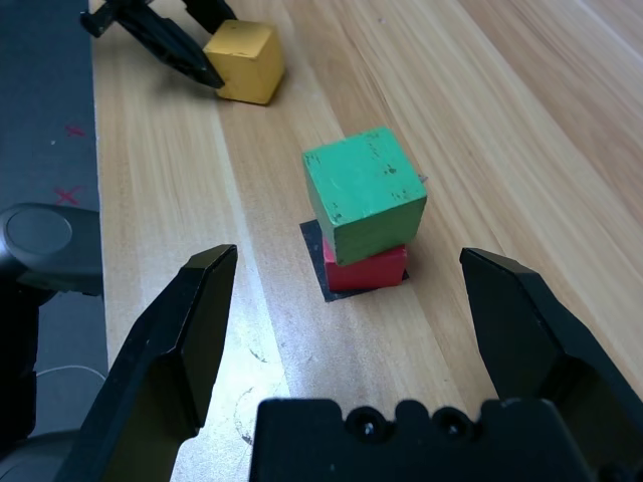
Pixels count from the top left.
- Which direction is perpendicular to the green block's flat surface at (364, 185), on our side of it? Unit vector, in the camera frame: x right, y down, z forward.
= (-0.06, -0.49, -0.87)
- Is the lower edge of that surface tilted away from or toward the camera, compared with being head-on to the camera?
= Toward.
